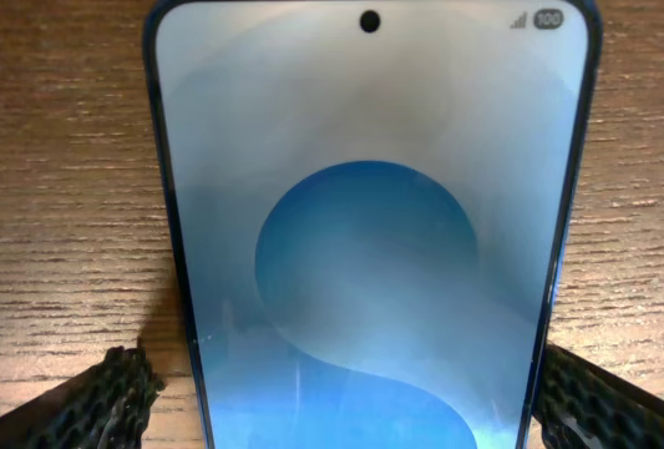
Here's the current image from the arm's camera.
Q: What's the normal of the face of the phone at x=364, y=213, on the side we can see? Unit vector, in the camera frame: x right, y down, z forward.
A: [-0.04, 0.32, -0.95]
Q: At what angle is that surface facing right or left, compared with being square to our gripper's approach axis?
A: 0°
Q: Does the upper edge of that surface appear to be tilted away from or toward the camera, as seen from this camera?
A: toward the camera
